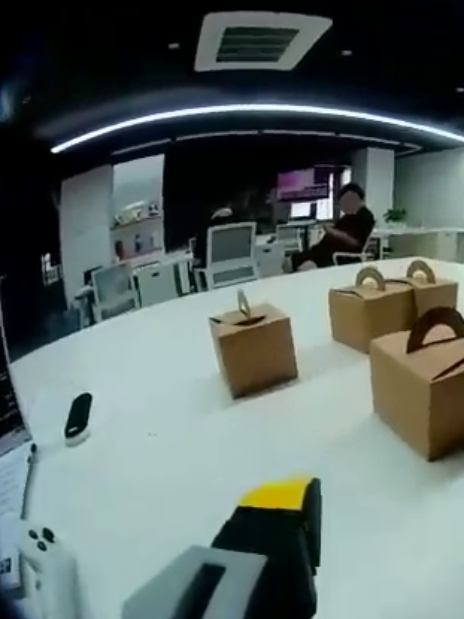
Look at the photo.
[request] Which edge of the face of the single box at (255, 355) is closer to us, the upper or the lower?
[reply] Upper
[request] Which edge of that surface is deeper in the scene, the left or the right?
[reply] Right
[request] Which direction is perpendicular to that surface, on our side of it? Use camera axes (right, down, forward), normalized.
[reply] [0.18, 0.21, -0.96]
